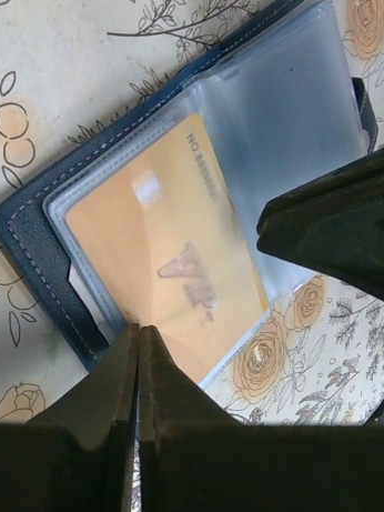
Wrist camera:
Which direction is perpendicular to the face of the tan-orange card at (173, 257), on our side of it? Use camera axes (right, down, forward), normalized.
(0.69, 0.16, -0.70)
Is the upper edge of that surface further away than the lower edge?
no
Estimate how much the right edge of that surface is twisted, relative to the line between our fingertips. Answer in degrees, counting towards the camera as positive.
-39
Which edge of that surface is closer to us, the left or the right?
the left edge
